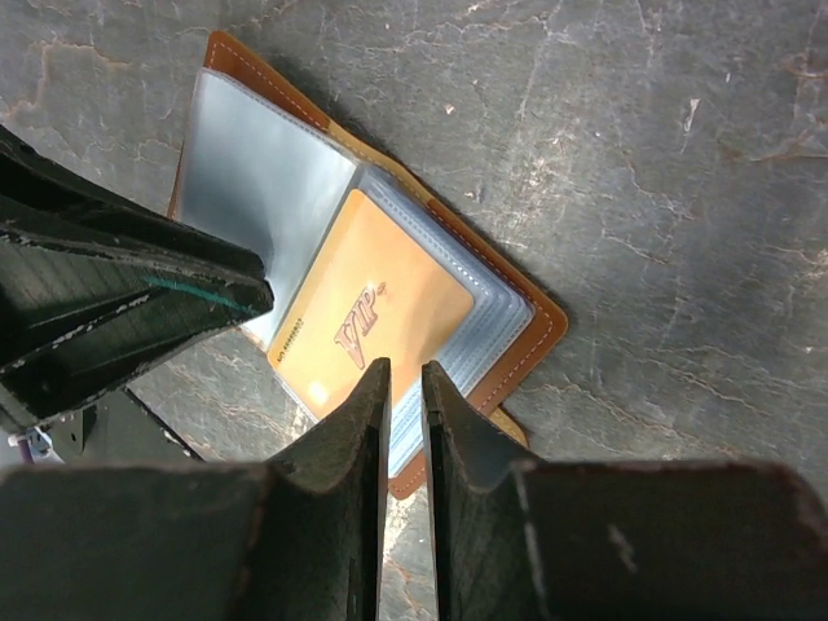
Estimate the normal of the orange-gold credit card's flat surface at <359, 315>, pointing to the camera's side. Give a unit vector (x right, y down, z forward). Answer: (-0.57, 0.21, -0.79)
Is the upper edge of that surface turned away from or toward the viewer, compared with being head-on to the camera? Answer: Toward
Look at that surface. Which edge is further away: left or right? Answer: Left
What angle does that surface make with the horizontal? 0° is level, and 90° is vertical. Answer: 3 degrees
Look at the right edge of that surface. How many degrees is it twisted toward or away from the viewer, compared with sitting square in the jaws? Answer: Toward by 36 degrees
